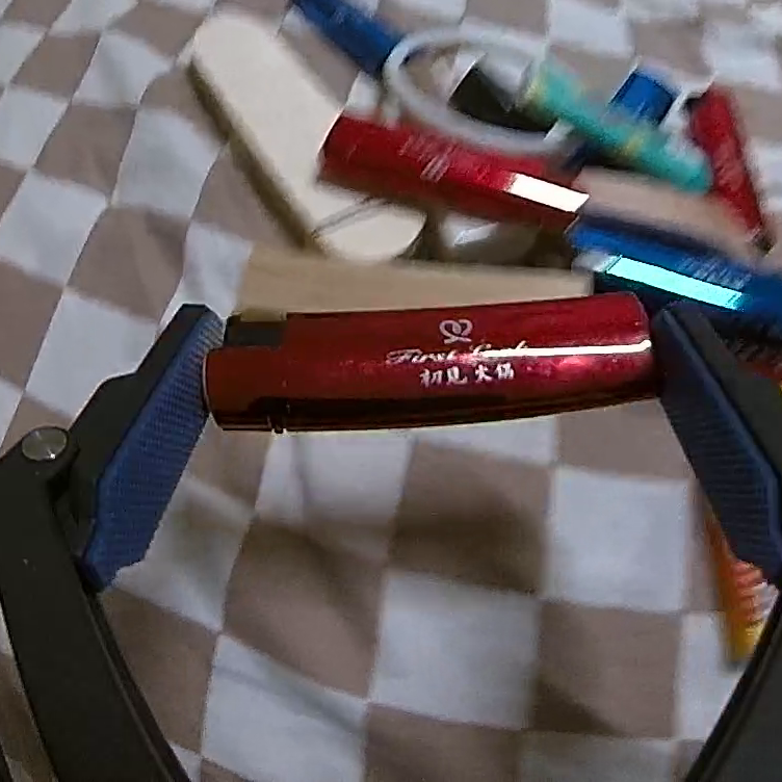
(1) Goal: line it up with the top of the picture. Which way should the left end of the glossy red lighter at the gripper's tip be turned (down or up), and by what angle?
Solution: turn it 6 degrees up
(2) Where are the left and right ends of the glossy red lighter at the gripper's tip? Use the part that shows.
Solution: x=204, y=385 and x=651, y=336
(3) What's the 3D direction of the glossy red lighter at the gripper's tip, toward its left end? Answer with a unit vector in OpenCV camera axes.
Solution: x=-0.99, y=0.10, z=0.02
